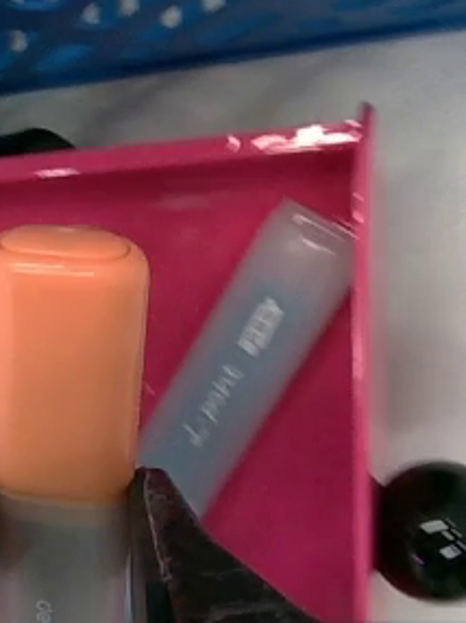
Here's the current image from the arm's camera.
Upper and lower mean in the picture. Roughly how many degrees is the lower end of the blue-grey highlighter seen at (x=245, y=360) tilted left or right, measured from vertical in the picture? 30 degrees left
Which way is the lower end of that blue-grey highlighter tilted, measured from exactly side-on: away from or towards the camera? away
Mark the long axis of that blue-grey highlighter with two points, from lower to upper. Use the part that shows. (x=166, y=495) and (x=328, y=218)
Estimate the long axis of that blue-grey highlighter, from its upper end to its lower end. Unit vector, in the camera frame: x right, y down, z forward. (-0.48, 0.85, 0.21)
